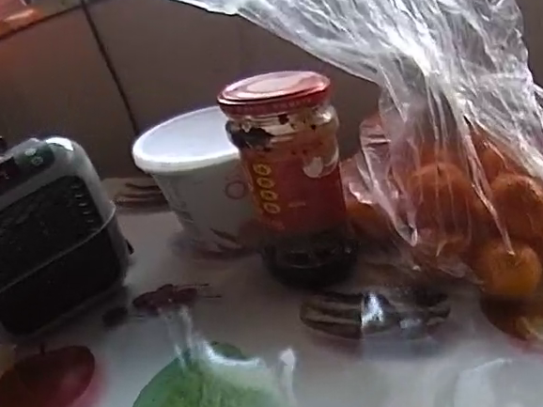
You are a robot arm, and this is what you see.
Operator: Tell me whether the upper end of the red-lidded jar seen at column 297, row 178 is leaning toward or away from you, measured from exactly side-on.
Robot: Toward me
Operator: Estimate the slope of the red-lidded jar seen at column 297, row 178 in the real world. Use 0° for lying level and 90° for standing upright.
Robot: 88°
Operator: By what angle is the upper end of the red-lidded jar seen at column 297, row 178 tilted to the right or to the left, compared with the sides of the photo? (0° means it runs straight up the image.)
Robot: 12° to the left
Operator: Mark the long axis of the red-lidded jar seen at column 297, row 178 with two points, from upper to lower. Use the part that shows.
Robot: column 272, row 72 and column 317, row 287
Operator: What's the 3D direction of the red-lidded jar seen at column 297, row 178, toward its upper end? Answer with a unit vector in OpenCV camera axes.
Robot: x=-0.18, y=-0.88, z=-0.45
